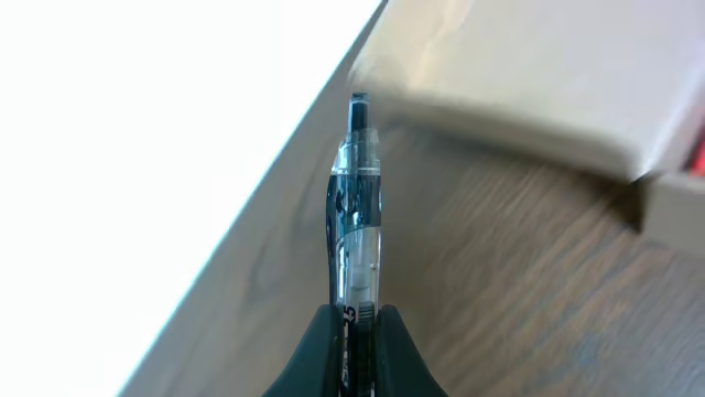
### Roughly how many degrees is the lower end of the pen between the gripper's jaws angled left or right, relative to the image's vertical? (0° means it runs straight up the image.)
0 deg

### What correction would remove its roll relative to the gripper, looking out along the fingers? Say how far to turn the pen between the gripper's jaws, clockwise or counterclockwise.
0 deg

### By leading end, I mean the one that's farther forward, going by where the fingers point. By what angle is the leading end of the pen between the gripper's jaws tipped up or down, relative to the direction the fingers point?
up by 53 deg

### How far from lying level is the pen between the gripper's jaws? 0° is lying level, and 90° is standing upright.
10 deg

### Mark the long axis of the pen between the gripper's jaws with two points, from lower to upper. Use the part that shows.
column 355, row 395 and column 357, row 93

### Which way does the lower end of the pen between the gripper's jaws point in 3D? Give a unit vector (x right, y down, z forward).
[-0.01, 0.98, -0.19]

